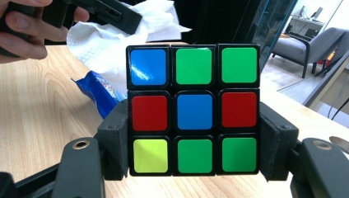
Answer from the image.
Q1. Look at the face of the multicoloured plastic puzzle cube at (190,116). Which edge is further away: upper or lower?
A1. the lower edge

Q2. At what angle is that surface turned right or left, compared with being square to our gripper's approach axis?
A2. left by 1 deg

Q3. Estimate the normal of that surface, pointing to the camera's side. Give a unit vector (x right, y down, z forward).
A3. x=0.00, y=0.09, z=-1.00

